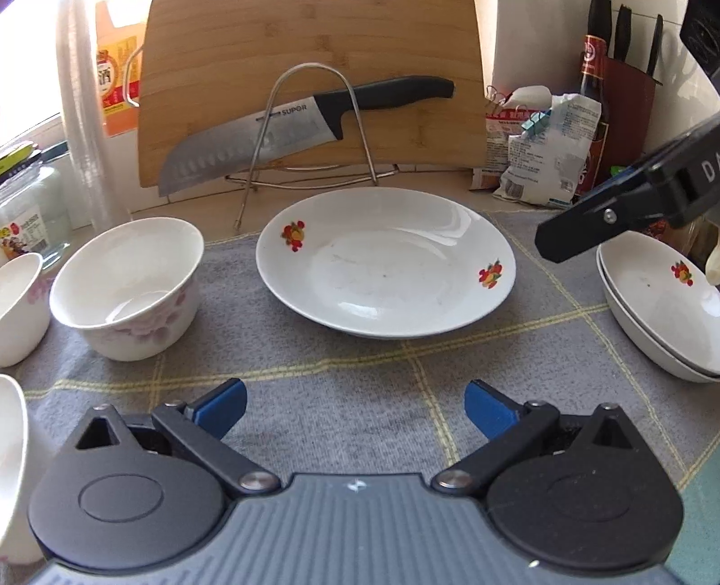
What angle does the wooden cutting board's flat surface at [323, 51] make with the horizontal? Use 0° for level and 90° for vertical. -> 68°.
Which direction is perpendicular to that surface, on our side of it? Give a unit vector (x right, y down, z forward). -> [0.14, 0.31, -0.94]
